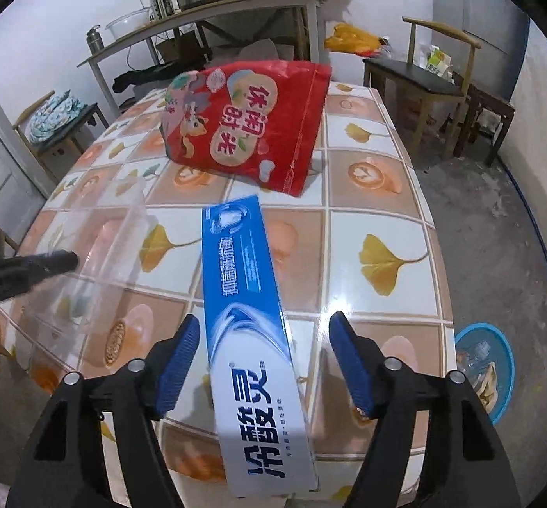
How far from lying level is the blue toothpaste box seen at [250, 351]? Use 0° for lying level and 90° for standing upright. 0 degrees
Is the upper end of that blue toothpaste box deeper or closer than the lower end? deeper
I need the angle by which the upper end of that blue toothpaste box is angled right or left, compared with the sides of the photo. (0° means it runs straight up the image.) 11 degrees left
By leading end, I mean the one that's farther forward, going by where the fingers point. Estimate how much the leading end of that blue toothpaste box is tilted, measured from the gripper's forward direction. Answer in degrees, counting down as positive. -43
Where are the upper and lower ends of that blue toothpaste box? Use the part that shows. [225, 199] and [282, 497]
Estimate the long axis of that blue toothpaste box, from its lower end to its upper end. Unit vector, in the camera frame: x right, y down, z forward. (-0.22, -0.82, 0.53)
